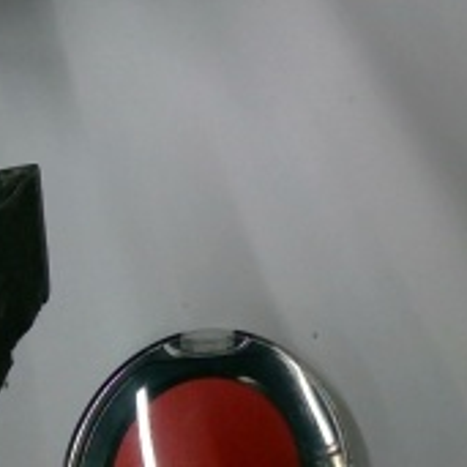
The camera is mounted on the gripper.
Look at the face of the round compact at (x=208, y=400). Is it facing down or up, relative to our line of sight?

up

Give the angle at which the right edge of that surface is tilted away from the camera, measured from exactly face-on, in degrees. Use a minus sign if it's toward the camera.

-9

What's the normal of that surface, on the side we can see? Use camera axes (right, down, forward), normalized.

[-0.12, -0.38, -0.92]

